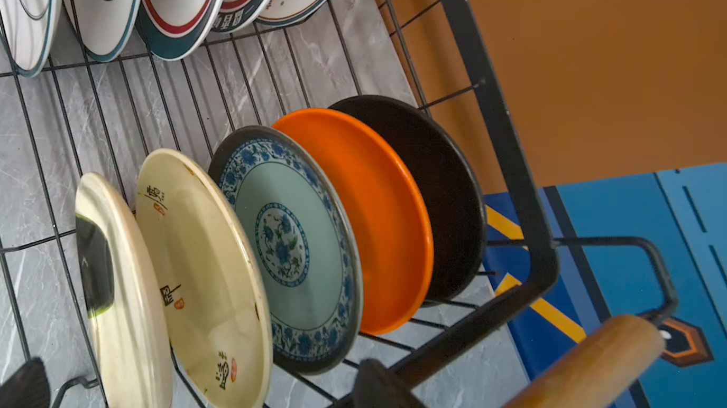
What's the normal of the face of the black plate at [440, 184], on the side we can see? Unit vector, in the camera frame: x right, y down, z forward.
(-0.39, 0.18, -0.90)
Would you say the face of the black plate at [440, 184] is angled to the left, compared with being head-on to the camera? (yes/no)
yes
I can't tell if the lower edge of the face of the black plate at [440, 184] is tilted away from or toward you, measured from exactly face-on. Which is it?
away
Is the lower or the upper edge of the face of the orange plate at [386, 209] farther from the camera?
lower
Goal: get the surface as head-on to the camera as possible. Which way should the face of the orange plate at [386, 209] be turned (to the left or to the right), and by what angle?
turn it right by 25°
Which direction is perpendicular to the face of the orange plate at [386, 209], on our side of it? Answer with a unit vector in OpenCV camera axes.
(-0.46, 0.21, -0.86)
